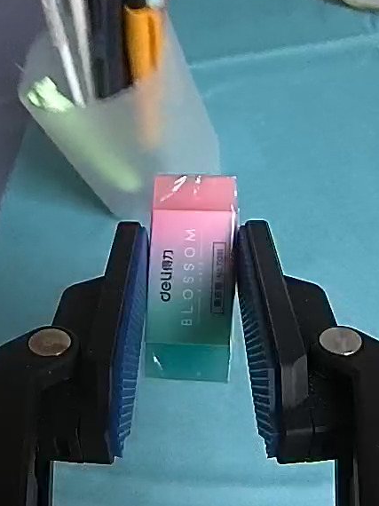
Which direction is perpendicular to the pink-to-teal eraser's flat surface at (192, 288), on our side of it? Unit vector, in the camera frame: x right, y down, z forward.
[-0.01, 0.01, -1.00]

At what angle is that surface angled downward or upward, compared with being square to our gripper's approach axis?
Up by 31 deg

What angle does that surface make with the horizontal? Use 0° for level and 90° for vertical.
31 deg

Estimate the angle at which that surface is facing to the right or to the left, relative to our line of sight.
0 deg

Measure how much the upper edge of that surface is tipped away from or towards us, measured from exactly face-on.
Towards by 4 deg

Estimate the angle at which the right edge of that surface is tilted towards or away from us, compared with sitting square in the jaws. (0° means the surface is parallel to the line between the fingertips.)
Towards by 1 deg

